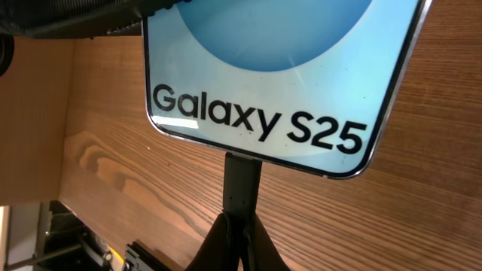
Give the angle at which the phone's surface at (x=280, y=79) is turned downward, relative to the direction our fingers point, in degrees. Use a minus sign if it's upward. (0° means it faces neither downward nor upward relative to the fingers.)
-7
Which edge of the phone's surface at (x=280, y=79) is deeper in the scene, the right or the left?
left
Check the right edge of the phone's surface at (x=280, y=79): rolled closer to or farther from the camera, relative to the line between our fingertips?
closer
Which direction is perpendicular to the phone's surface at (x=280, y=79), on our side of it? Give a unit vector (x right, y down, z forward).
x=-0.37, y=0.28, z=-0.89
